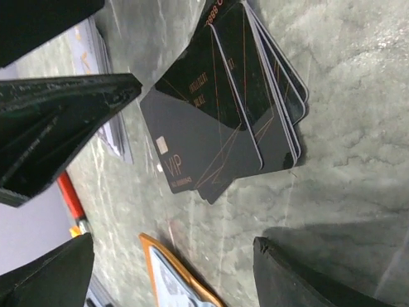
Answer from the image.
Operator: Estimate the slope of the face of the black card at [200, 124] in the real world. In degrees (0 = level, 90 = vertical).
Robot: 3 degrees.
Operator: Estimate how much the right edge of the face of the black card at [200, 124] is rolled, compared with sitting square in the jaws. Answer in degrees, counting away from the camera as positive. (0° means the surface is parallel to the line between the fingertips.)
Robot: -58
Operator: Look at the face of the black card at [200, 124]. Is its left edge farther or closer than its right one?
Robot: Farther.
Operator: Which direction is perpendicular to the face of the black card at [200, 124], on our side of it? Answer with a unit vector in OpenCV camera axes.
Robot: [-0.83, 0.31, -0.46]
